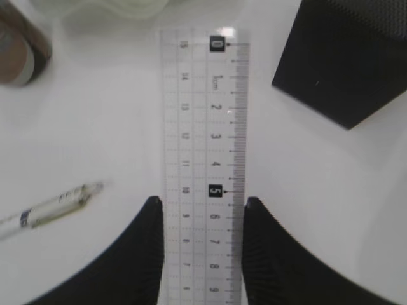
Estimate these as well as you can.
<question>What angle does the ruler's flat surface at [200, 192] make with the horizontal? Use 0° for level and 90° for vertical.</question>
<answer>25°</answer>
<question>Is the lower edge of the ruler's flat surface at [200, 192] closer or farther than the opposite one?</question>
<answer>farther</answer>
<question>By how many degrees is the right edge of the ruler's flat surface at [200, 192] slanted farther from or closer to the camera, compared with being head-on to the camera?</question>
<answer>3° closer</answer>
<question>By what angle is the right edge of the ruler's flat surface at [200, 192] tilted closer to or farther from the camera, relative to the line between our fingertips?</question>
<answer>4° closer</answer>
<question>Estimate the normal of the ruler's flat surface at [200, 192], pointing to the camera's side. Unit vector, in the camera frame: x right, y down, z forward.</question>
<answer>(-0.04, 0.26, -0.96)</answer>
